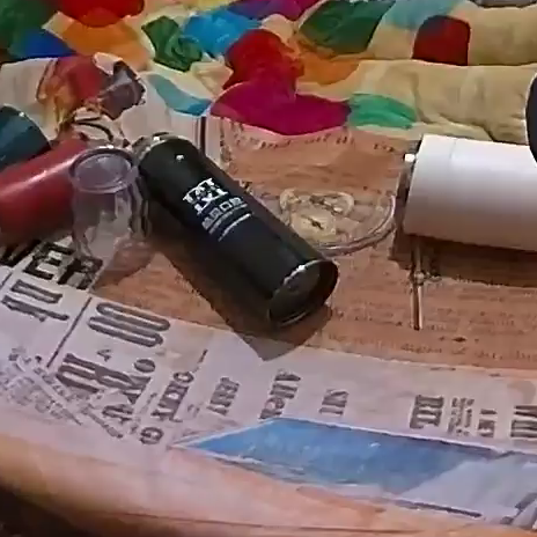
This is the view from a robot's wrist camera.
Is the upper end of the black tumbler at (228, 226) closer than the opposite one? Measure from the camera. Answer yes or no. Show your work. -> Ends: upper (146, 136); lower (313, 311)
Axis, lower to upper (right, down, forward): [-0.59, -0.64, 0.49]
Result: No.
